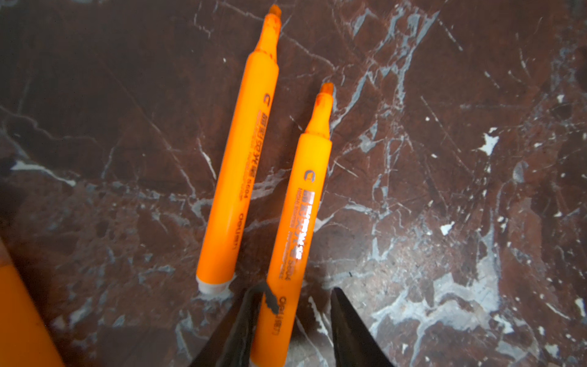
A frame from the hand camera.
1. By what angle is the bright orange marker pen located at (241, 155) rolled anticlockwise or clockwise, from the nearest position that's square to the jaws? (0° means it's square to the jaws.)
15° clockwise
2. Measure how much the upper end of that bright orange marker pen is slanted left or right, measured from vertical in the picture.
13° right
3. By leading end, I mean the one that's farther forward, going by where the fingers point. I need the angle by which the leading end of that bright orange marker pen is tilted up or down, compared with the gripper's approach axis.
61° up
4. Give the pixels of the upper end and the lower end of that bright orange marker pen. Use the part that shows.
(276, 5) and (208, 294)
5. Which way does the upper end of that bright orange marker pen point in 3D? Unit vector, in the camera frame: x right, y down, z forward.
(0.23, -0.97, 0.05)
